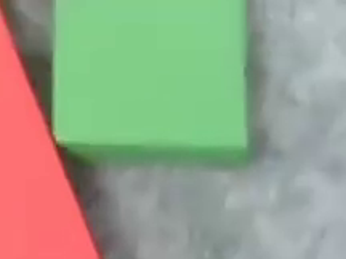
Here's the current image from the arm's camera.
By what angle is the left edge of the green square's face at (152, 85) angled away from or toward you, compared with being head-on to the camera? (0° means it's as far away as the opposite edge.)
away by 2°
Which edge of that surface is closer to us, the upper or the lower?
lower
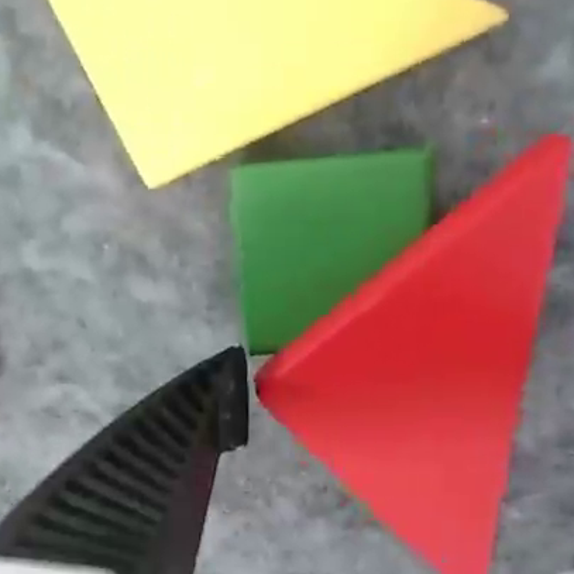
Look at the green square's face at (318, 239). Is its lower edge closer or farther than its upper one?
farther
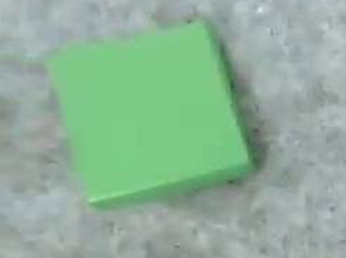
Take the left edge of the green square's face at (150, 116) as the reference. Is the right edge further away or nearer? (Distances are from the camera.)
nearer
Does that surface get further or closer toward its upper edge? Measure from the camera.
further
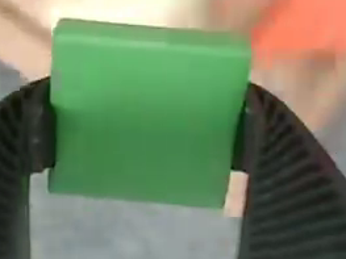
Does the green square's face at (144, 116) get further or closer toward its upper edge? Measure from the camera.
closer
